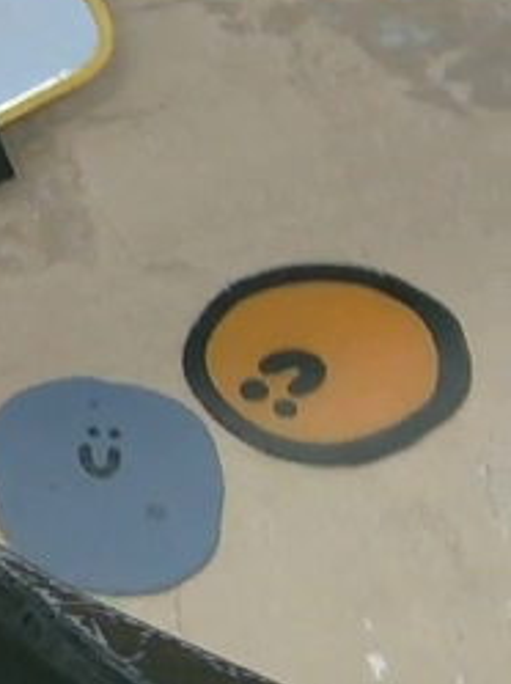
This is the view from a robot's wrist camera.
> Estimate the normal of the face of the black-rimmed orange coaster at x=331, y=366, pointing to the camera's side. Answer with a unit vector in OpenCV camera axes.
[0.14, -0.47, -0.87]
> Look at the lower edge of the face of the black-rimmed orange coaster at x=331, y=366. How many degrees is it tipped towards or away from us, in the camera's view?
27 degrees towards.
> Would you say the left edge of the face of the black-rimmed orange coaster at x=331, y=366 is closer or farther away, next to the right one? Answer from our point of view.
Closer.
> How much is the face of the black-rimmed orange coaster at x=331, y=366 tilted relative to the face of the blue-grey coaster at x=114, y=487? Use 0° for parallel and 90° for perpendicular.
0 degrees.
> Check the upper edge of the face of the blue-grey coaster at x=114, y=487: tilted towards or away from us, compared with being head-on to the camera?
Away.
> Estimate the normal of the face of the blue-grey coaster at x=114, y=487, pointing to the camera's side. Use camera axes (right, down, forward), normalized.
[0.15, -0.47, -0.87]
